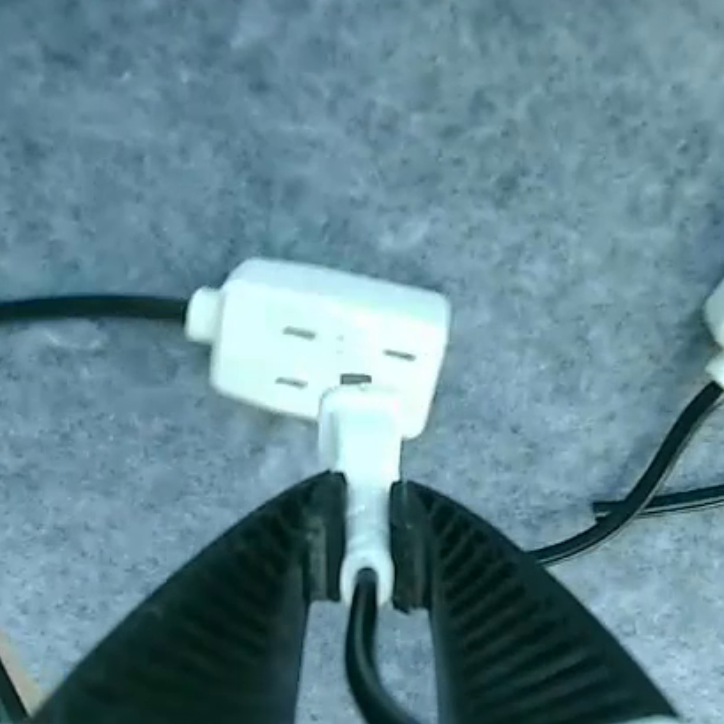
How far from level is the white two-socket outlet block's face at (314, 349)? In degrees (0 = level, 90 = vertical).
3°

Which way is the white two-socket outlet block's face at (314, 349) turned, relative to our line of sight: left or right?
left

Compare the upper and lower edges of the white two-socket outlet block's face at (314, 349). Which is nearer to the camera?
the upper edge

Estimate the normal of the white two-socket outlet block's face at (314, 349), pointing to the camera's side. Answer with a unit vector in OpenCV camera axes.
[-0.17, 0.40, -0.90]

